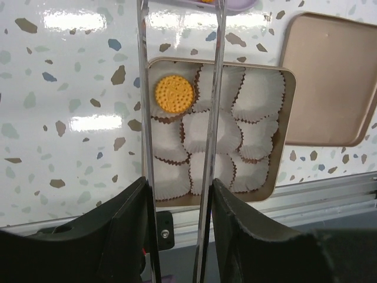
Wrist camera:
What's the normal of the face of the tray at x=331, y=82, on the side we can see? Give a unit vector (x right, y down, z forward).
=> [0.19, 0.32, -0.93]
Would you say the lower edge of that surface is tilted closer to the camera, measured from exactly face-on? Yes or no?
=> No.
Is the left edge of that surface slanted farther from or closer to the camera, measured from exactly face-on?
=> Closer.
